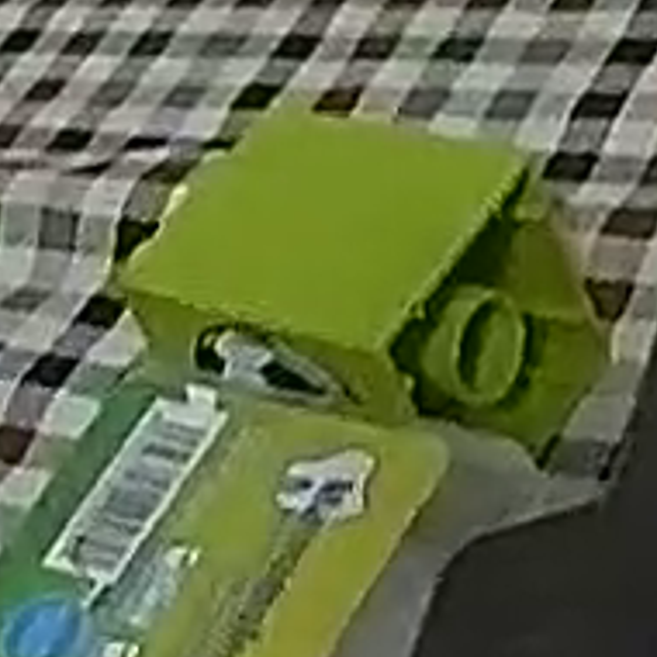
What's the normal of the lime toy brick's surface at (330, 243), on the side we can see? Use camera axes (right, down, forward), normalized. [-0.35, -0.66, -0.66]
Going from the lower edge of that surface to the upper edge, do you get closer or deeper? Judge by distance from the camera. deeper
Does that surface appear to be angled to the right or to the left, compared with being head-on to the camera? to the left
